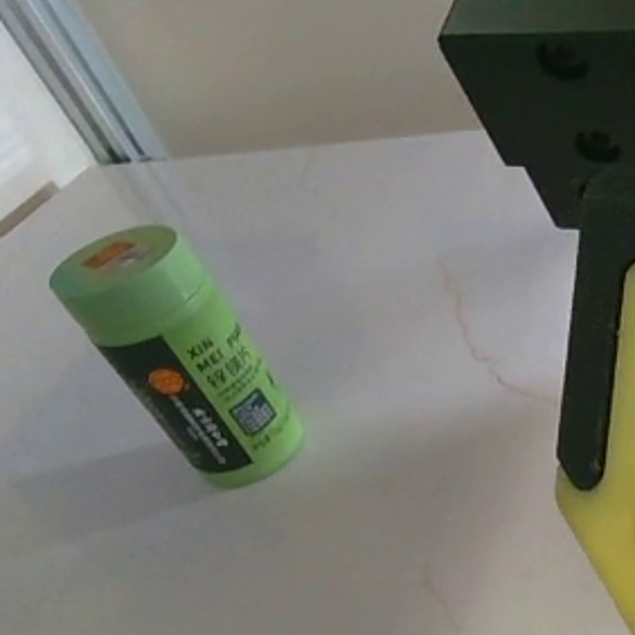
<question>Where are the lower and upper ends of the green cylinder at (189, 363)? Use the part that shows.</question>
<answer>(273, 472) and (95, 242)</answer>
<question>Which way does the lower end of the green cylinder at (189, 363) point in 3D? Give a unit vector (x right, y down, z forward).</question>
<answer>[0.43, 0.78, 0.46]</answer>
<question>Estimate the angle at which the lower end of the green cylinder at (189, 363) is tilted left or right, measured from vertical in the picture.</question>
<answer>38° right.</answer>
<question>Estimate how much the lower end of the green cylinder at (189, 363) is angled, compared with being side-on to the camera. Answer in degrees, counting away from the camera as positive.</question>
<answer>27</answer>
